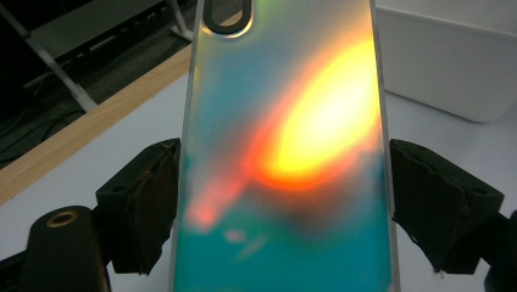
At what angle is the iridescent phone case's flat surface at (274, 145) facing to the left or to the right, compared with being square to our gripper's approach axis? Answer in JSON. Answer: {"direction": "none", "degrees": 0}
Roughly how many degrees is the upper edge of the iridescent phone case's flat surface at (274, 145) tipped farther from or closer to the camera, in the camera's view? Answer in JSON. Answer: {"direction": "farther", "degrees": 13}
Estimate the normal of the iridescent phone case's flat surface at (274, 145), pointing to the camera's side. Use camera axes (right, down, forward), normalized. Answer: x=0.00, y=-0.22, z=-0.98
